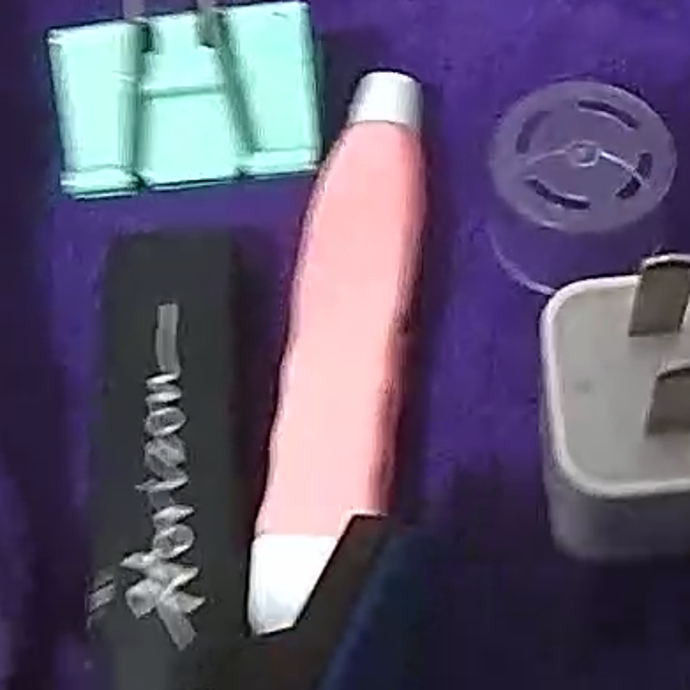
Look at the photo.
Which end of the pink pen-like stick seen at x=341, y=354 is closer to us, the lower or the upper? Lower.
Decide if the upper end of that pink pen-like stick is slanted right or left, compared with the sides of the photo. Right.
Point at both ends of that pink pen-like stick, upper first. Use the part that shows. x=405, y=75 and x=292, y=636
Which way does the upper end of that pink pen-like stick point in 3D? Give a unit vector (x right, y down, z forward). x=0.19, y=-0.89, z=0.42
